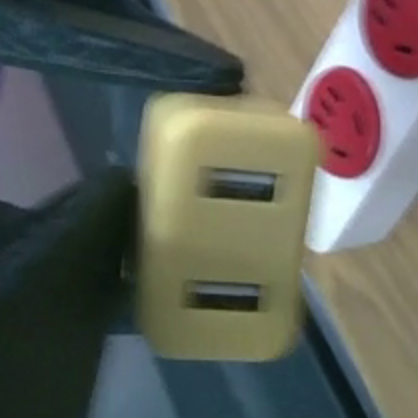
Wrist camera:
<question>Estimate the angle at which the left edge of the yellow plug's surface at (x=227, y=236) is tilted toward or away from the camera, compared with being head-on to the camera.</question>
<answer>6° toward</answer>
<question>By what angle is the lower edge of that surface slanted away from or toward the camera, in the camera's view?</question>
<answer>17° away</answer>
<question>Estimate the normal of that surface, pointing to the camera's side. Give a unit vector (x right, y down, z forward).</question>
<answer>x=0.08, y=0.25, z=-0.96</answer>
